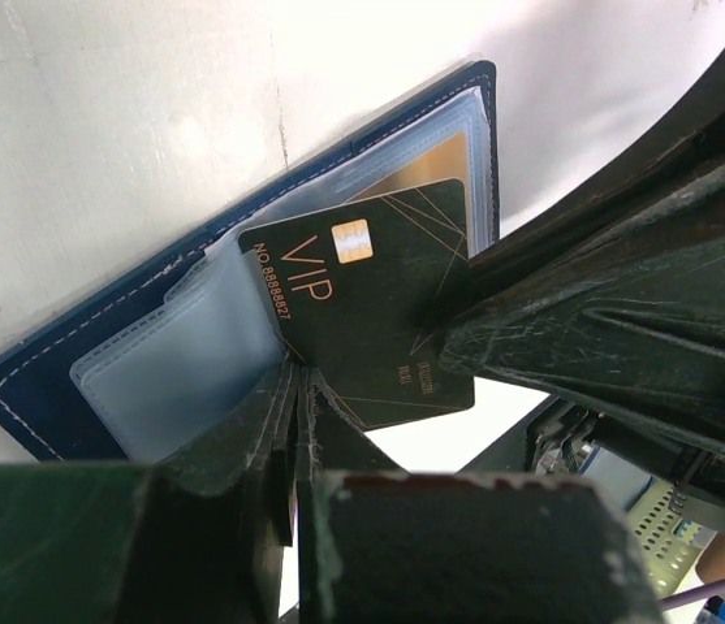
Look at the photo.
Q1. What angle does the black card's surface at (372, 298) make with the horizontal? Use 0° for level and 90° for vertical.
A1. 32°

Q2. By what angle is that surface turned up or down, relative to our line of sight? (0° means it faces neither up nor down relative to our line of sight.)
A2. down by 32°

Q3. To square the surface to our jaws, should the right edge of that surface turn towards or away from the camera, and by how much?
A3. turn it towards the camera by 6°

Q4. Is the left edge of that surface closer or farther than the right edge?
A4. closer

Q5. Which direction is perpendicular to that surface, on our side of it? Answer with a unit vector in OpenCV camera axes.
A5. (0.17, 0.54, -0.83)

